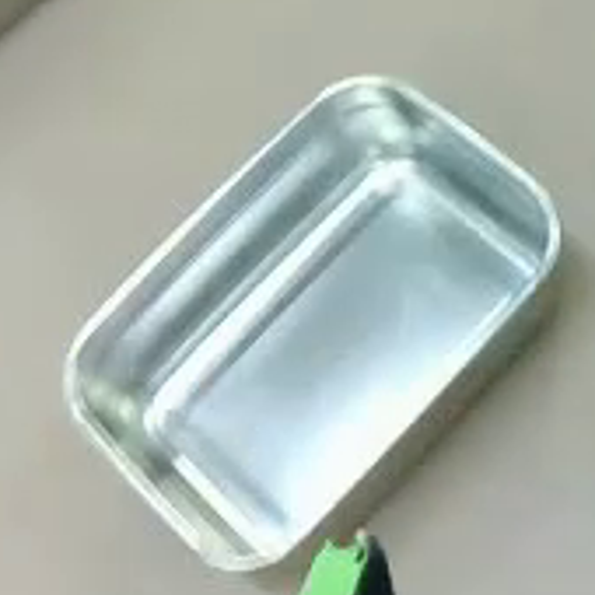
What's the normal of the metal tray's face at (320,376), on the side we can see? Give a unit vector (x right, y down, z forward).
(-0.34, -0.37, -0.87)
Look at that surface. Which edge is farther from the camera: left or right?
The left edge.
